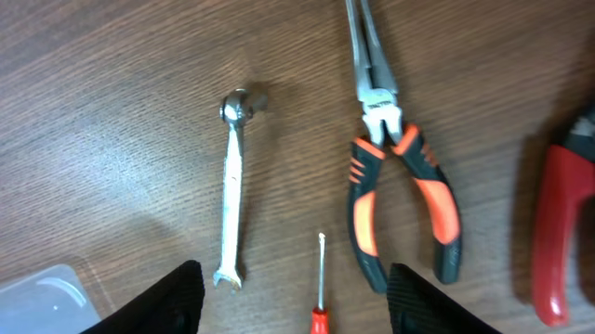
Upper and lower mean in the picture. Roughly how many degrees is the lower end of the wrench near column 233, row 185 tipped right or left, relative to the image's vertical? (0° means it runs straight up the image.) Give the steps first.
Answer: Ends: lower column 228, row 289; upper column 237, row 85
Result: left by 3°
